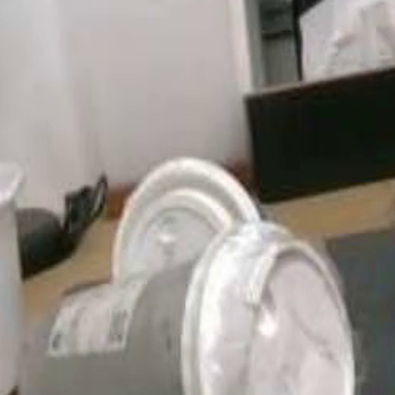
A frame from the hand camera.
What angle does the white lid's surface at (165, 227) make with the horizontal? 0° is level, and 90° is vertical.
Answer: 54°
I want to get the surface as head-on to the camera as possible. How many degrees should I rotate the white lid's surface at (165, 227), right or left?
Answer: Turn it right by 23°
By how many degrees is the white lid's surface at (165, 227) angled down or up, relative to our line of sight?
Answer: Up by 22°
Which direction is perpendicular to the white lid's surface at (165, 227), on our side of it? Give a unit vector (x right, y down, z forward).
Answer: [-0.33, -0.38, -0.86]
